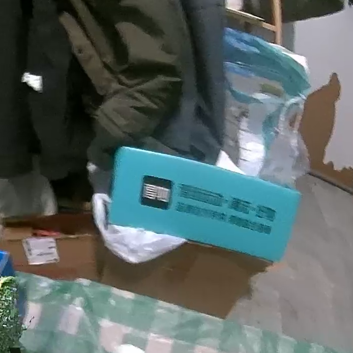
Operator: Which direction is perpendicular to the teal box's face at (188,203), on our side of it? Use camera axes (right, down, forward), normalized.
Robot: (0.10, 0.24, -0.97)
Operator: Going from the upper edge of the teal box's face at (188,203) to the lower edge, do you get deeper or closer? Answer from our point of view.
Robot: Deeper
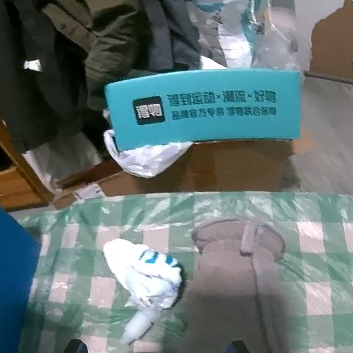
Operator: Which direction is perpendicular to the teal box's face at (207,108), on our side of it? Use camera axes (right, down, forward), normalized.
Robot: (-0.05, 0.42, -0.90)
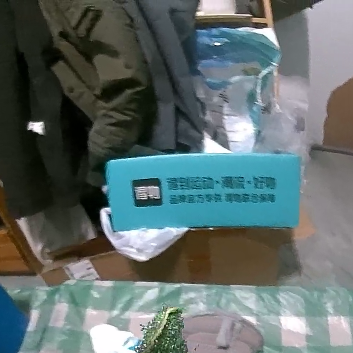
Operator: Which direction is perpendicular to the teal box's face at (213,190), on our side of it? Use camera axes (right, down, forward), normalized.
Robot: (-0.08, 0.17, -0.98)
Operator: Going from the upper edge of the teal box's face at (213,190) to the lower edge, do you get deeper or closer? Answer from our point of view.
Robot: Deeper
